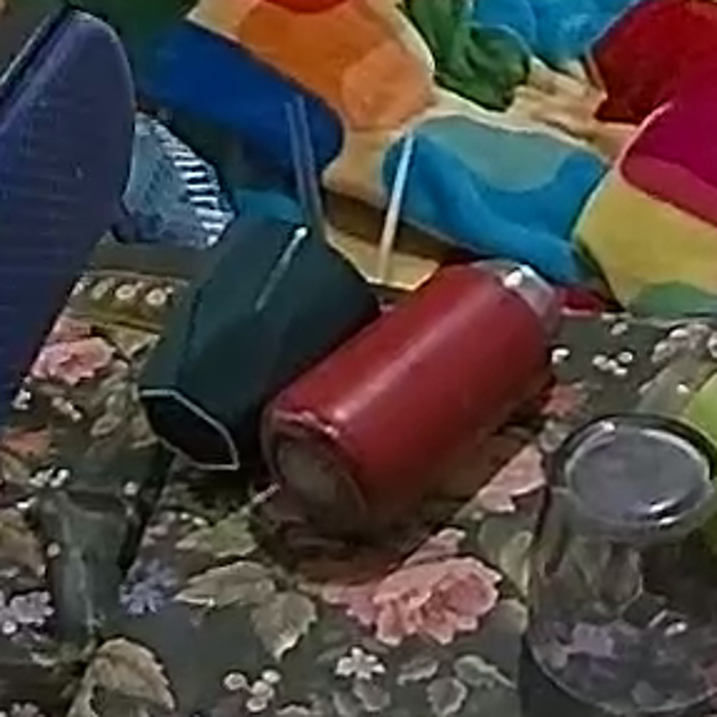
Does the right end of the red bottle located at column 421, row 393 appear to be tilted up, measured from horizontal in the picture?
yes
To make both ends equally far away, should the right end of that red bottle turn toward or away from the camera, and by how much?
turn it toward the camera by 33 deg
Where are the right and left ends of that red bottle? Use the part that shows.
column 551, row 284 and column 289, row 498
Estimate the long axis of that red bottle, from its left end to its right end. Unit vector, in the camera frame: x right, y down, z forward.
x=0.67, y=-0.53, z=0.52
